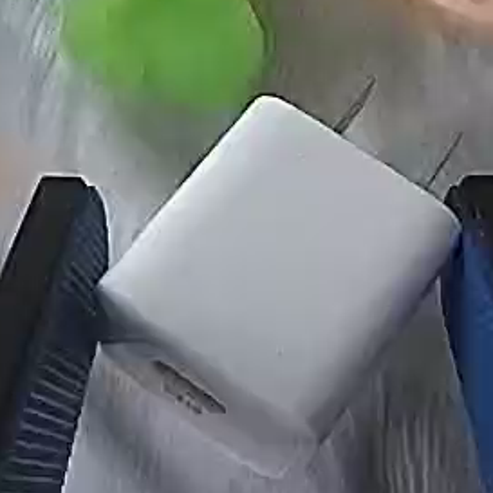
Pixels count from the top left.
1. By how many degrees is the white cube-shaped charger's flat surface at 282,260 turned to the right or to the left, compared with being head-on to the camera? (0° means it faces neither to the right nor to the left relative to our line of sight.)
9° right
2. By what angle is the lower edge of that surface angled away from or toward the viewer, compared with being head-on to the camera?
17° toward
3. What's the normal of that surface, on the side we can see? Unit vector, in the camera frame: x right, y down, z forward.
x=0.12, y=-0.30, z=-0.94
